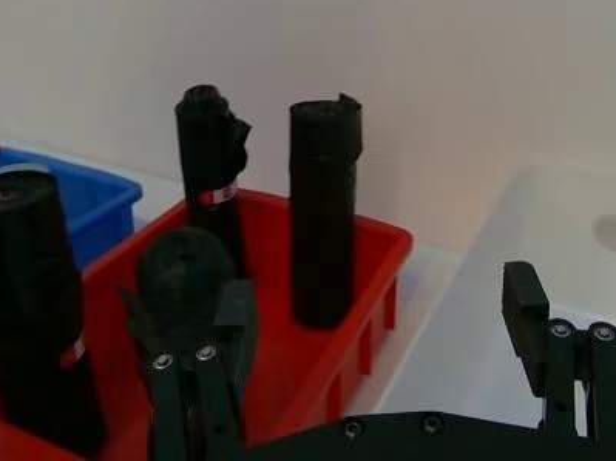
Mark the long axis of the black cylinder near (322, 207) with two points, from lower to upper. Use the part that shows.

(320, 327) and (324, 94)

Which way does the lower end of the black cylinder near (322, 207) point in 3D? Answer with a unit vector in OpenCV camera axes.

(0.00, 0.85, 0.53)

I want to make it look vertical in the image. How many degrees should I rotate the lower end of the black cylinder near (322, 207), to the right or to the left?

Turn it 1° to the right.

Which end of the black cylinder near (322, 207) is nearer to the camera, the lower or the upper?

The upper end.

